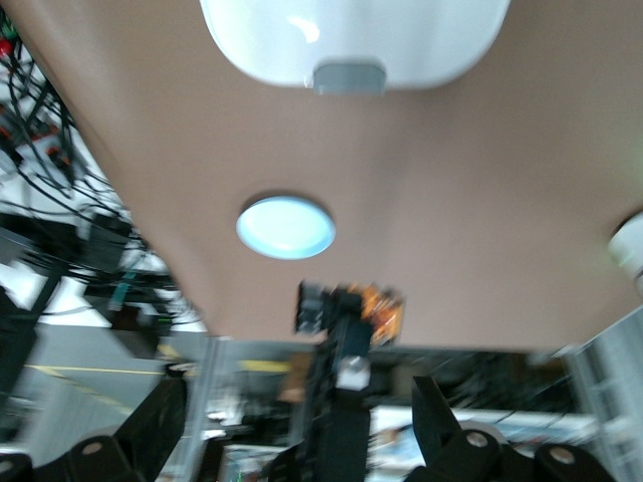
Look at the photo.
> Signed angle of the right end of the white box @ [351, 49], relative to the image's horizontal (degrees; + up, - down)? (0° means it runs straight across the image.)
0
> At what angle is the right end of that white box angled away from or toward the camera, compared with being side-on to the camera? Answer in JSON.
{"direction": "none", "degrees": 0}
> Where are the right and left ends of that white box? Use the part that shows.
[501, 49] and [206, 50]
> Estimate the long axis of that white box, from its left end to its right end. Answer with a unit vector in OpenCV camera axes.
[1.00, 0.02, -0.06]
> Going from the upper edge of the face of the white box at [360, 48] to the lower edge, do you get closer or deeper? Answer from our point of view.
Deeper
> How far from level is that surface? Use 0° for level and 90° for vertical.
1°
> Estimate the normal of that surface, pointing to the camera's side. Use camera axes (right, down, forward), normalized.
[-0.05, 0.81, -0.59]
